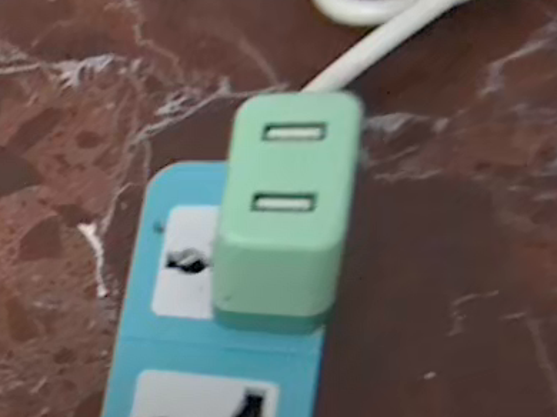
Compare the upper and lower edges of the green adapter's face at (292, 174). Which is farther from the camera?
The upper edge

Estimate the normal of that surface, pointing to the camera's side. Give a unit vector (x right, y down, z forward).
x=0.02, y=-0.50, z=-0.87

